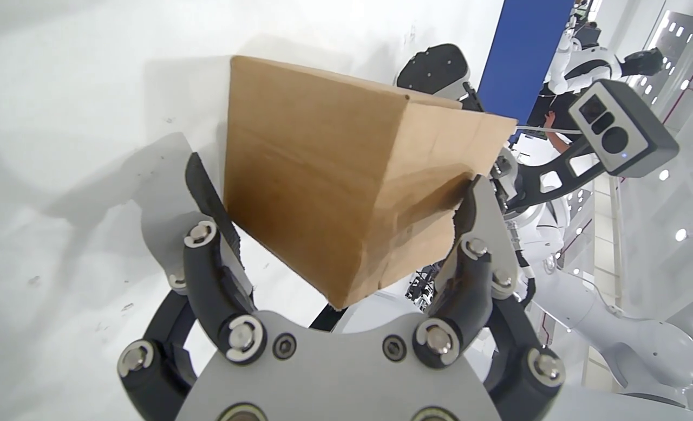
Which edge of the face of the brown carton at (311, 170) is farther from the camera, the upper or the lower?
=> Lower
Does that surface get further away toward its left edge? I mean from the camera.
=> Yes
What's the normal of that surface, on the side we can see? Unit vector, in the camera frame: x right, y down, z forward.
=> x=-0.53, y=0.35, z=-0.78
